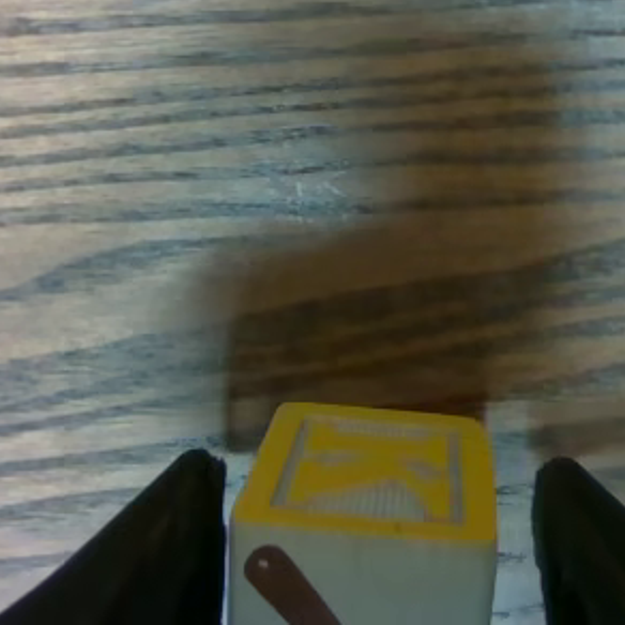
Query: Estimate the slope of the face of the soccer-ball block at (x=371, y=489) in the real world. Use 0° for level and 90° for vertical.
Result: 88°
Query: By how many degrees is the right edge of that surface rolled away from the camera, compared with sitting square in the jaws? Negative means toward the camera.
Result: 4
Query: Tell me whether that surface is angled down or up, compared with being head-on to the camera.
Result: up
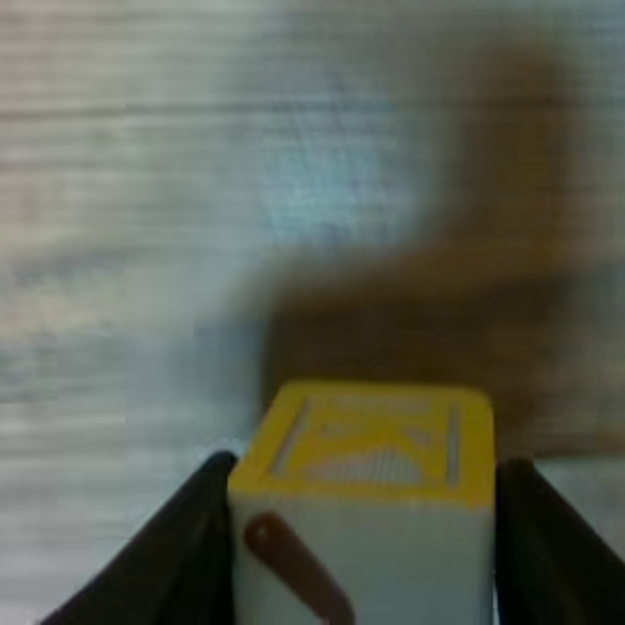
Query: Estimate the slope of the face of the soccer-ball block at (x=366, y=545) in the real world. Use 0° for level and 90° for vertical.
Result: 4°
